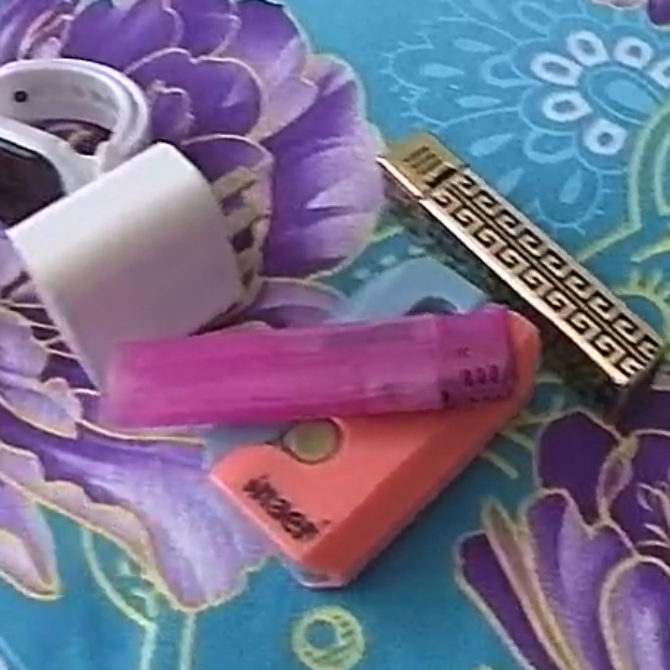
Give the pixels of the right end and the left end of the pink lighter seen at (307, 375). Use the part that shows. (514, 355) and (100, 388)
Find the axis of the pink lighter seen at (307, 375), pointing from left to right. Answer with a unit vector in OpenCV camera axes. x=0.98, y=-0.09, z=-0.15
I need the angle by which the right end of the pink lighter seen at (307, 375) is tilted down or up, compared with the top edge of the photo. 5 degrees up
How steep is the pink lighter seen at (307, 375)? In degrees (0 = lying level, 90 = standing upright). 7 degrees
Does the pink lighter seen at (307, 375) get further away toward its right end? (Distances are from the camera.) No
